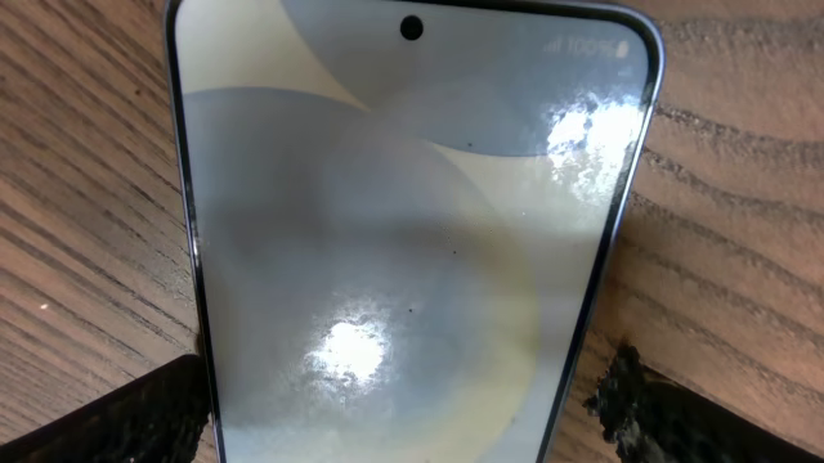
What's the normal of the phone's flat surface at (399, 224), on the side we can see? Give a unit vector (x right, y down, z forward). x=-0.03, y=0.36, z=-0.93
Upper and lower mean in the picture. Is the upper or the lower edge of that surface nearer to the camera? The upper edge.
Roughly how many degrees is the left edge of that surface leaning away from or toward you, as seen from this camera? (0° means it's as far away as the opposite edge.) 4° away from me.
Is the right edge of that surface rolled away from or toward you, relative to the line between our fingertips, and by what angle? 2° toward me.
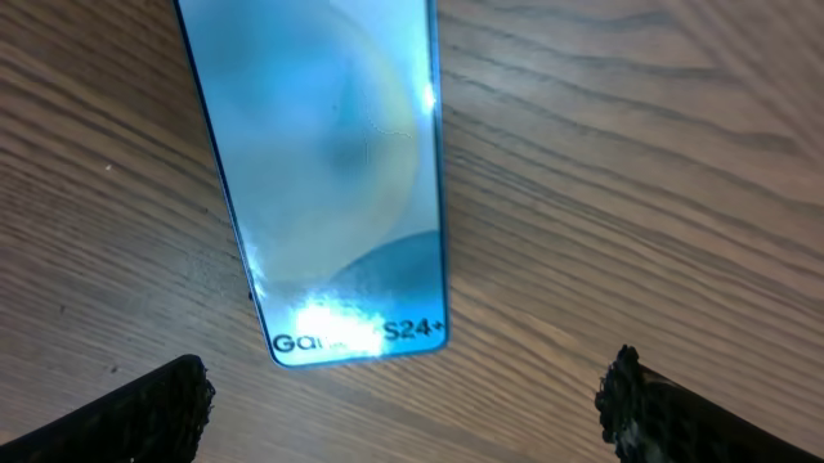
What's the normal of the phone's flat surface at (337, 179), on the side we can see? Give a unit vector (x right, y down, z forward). x=0.07, y=0.43, z=-0.90
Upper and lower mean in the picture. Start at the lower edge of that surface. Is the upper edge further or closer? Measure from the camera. Closer.
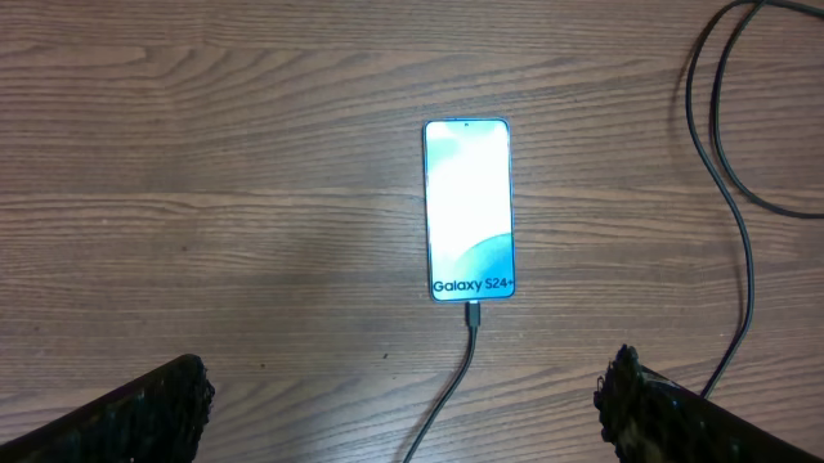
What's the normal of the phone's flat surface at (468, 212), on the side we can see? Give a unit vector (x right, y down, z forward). x=0.06, y=0.00, z=-1.00
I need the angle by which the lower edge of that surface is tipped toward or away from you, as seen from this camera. 2° toward me.
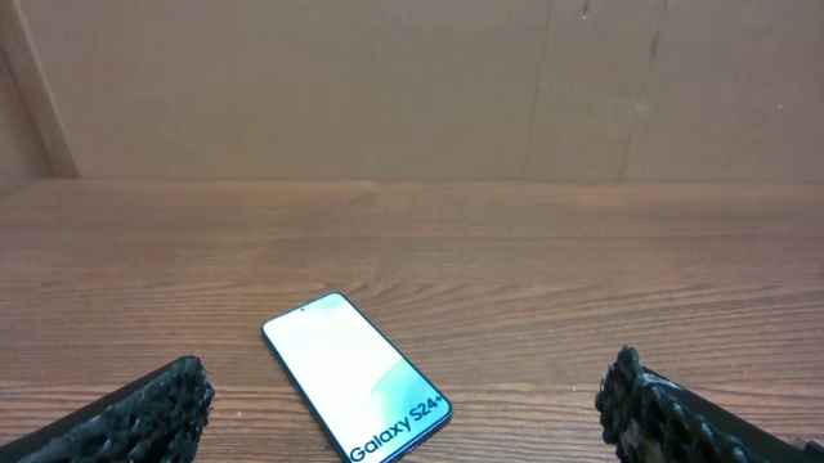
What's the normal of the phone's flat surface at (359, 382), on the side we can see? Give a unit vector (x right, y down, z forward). x=-0.02, y=-0.84, z=-0.54
